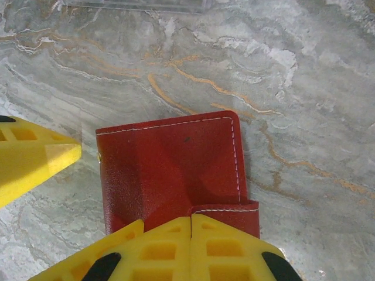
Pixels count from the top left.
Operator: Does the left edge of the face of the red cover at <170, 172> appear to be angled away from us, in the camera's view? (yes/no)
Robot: Yes.
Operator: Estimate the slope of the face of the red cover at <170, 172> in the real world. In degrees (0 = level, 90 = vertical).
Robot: 2°.
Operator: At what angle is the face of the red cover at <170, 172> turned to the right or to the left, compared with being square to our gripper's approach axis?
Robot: Left by 20°.
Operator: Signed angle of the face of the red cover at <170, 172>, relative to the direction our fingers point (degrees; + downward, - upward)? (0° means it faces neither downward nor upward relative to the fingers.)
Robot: -23
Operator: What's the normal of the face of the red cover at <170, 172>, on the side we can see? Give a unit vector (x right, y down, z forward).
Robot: [-0.33, 0.04, -0.94]
